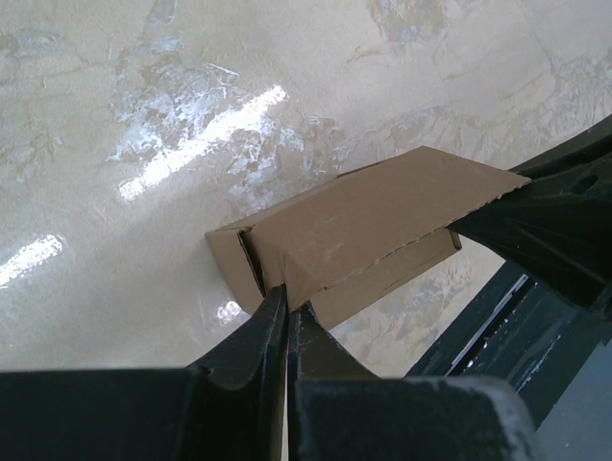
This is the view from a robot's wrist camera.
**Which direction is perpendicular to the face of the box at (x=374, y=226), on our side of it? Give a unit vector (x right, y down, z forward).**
[-0.11, -0.83, -0.54]

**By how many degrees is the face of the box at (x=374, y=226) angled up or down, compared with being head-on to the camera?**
Up by 57 deg

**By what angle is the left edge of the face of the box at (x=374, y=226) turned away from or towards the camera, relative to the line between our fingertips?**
Away by 7 deg

